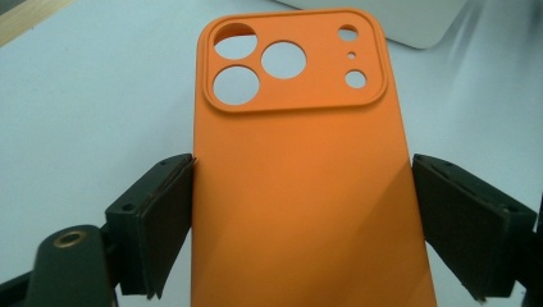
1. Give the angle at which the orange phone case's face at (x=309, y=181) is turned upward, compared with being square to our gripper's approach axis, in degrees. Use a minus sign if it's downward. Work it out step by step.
Normal (right, down, forward): x=-0.01, y=-0.27, z=-0.96
Fingers: x=0.00, y=-0.30, z=0.95
Result: 33
